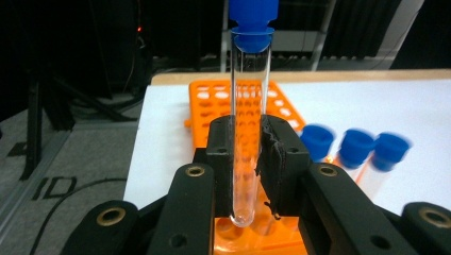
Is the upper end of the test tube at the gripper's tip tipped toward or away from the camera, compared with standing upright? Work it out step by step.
Ends: upper (x=251, y=29); lower (x=242, y=227)
Axis, lower to upper (right, down, forward): (0.00, -0.92, -0.40)
Up: (0.06, -0.80, -0.60)
Result: away from the camera
